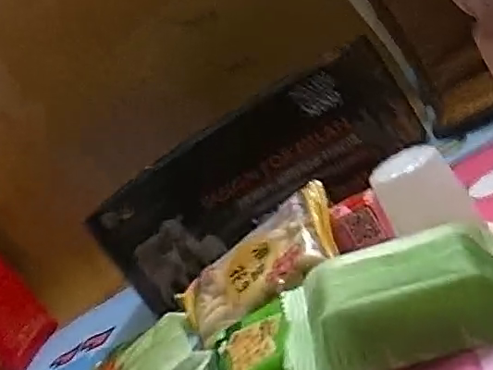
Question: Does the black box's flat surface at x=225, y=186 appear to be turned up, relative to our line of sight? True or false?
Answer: False

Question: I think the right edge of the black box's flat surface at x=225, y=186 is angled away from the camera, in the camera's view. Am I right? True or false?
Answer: False

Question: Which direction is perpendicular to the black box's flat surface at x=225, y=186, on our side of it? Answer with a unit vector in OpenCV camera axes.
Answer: x=-0.30, y=0.27, z=-0.91

